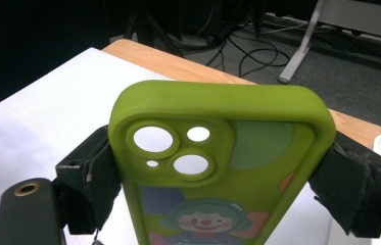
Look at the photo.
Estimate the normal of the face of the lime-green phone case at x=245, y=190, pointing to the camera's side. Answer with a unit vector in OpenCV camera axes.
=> (0.00, 0.61, -0.79)
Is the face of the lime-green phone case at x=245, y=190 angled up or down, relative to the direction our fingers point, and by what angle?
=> Down by 19 degrees
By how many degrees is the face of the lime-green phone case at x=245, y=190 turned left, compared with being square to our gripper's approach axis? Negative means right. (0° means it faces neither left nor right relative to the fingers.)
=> 0
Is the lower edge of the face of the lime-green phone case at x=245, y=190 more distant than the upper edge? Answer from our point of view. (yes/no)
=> Yes
